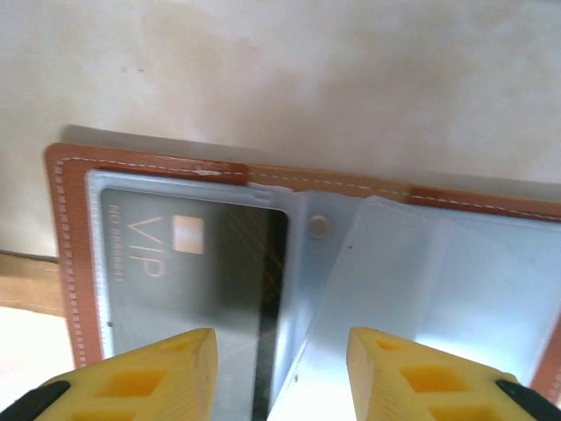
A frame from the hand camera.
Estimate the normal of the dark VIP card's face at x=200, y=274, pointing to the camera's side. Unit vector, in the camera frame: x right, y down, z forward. [-0.11, 0.28, -0.95]
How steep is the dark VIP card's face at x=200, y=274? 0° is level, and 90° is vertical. 2 deg.
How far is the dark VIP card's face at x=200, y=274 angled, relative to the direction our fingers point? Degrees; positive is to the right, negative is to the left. -7
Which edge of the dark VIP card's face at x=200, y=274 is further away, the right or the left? Left.
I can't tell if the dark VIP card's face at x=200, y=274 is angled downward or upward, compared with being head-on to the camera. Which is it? Down.
